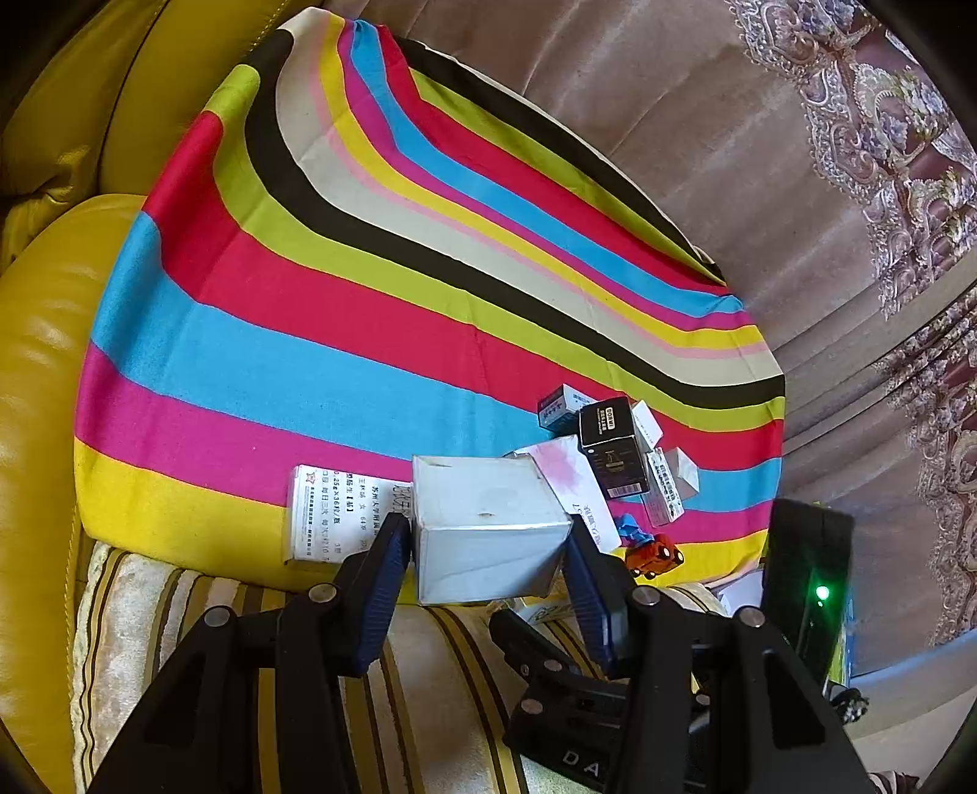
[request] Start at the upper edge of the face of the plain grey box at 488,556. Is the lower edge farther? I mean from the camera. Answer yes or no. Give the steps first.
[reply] Normal (right, down, forward): (0.16, 0.32, -0.93)
Result: yes
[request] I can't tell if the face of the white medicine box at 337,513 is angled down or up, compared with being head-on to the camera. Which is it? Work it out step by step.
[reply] Normal (right, down, forward): (0.56, -0.48, -0.68)
Result: up
